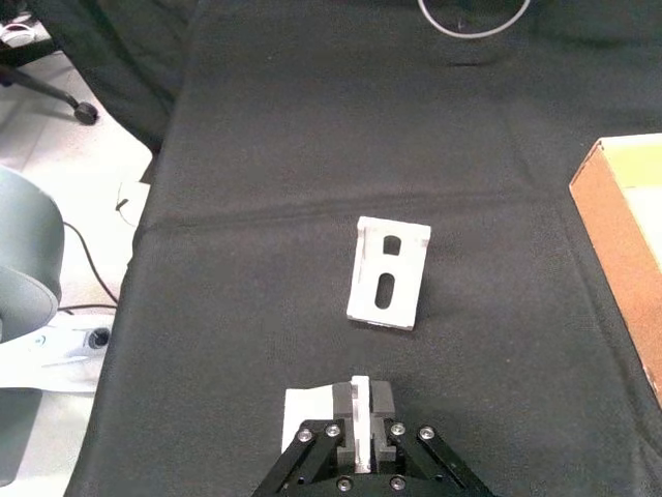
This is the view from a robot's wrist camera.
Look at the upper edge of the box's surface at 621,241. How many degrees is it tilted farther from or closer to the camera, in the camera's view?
Closer by 4 deg.
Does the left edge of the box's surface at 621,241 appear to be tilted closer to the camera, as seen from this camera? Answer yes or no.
No.
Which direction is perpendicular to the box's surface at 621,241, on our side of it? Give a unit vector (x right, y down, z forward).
(-1.00, 0.05, 0.02)
